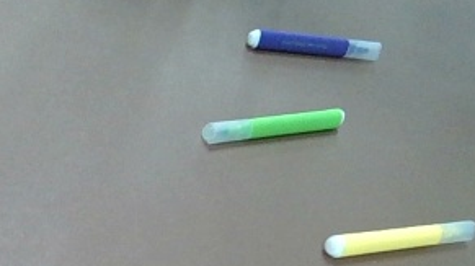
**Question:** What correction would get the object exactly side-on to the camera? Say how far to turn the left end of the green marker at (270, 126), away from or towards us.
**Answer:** Turn it 41° away from us.

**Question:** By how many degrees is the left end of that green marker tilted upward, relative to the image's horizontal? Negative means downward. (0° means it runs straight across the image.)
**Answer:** -7

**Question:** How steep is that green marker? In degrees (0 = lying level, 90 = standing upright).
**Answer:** 1°.

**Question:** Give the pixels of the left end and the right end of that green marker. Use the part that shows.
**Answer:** (203, 134) and (343, 118)

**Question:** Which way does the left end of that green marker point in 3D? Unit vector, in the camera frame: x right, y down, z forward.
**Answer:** [-0.79, 0.06, -0.61]

